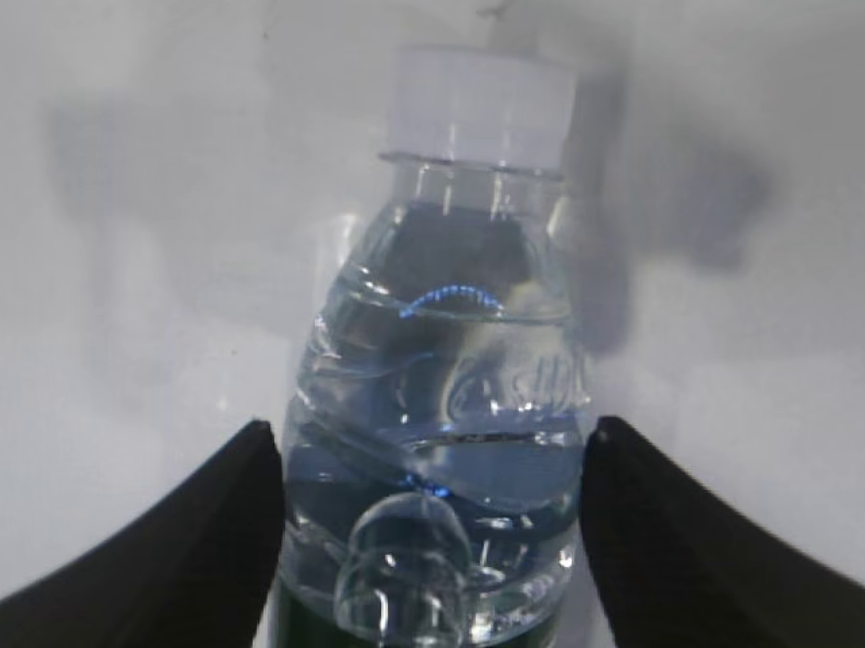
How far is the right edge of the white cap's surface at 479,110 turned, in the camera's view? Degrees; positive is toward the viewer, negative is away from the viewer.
4
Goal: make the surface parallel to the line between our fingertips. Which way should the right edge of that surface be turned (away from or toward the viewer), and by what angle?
Turn it away from the viewer by 9 deg
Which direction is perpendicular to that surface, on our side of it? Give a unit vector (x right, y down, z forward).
[-0.14, 0.29, -0.95]
